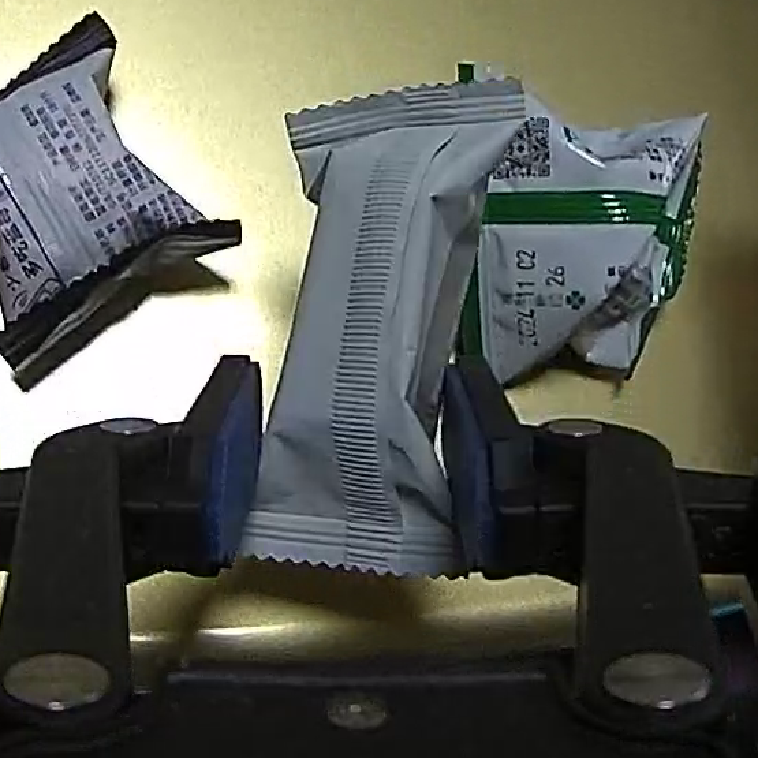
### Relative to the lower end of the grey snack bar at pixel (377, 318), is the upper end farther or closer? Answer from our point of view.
Farther

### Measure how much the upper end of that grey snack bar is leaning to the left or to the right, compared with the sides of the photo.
9° right

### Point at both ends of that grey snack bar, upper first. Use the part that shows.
(417, 61) and (335, 574)

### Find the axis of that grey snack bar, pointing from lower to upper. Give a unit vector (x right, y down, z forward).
x=0.15, y=-0.97, z=0.21

